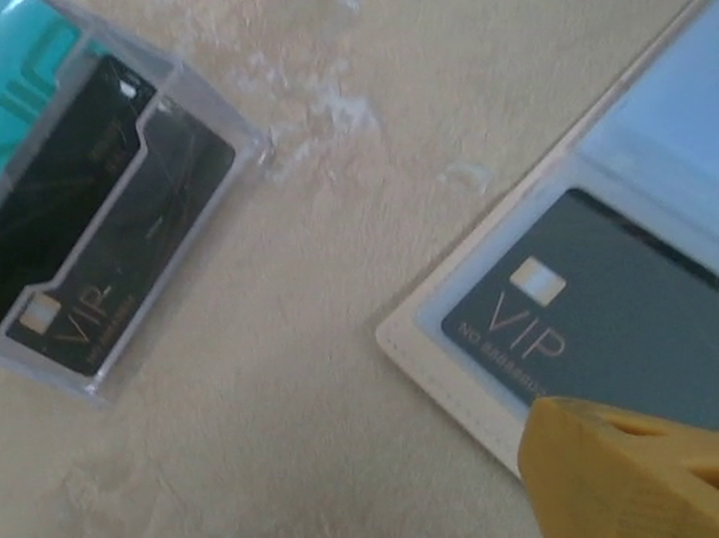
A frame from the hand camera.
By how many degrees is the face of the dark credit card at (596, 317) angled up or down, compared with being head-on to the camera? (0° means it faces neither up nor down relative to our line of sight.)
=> Up by 11°
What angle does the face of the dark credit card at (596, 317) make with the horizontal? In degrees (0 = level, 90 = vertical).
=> 2°
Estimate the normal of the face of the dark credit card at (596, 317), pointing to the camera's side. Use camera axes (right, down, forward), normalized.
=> (-0.19, -0.25, -0.95)
